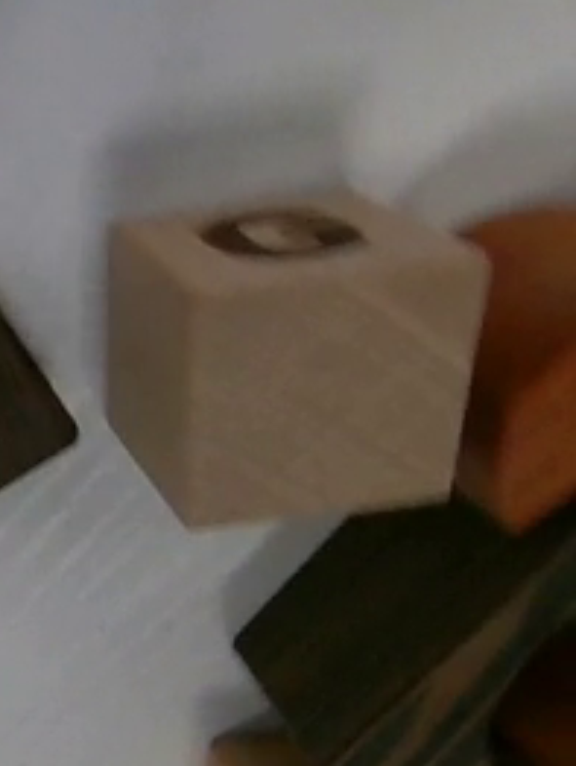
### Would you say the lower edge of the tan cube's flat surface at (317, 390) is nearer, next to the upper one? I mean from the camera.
No

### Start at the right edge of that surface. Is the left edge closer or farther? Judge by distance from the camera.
Closer

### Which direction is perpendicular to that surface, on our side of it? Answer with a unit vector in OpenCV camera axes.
(0.39, 0.38, -0.84)

